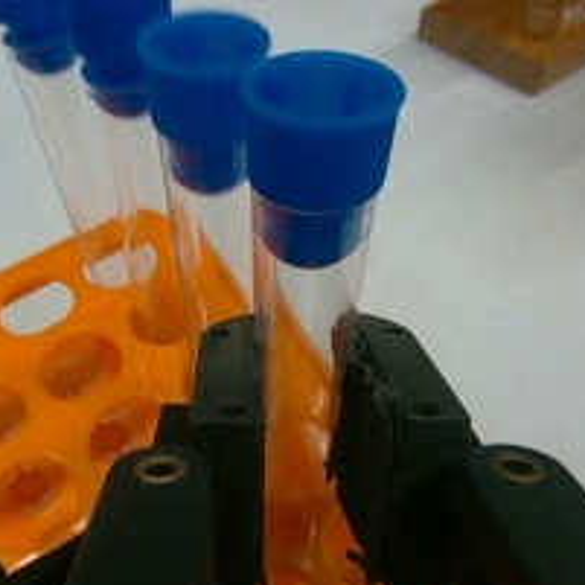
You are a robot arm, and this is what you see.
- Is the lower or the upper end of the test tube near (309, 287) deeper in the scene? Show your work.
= Ends: upper (328, 55); lower (290, 504)
Axis, lower to upper (right, down, forward): [0.04, -0.71, -0.70]
Result: lower
